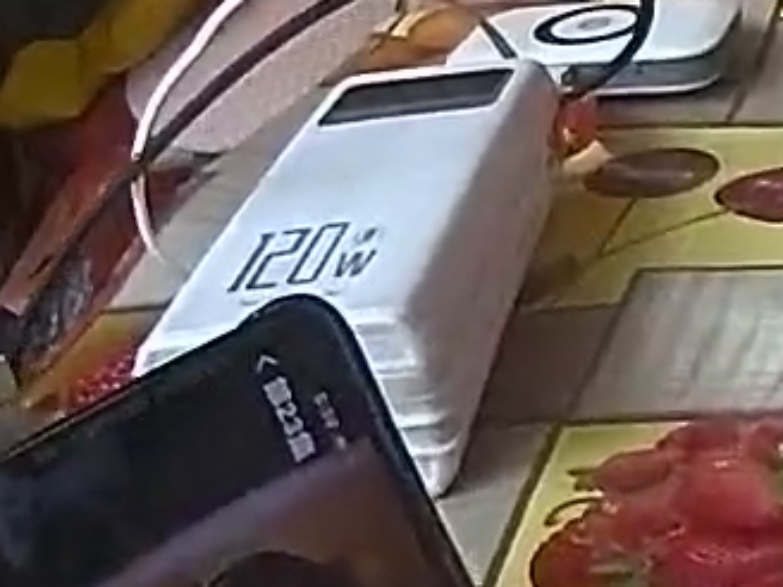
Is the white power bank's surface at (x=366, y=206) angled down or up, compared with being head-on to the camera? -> up
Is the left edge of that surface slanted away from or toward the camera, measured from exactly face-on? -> away
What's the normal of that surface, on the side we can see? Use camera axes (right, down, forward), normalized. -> (-0.21, -0.88, -0.42)
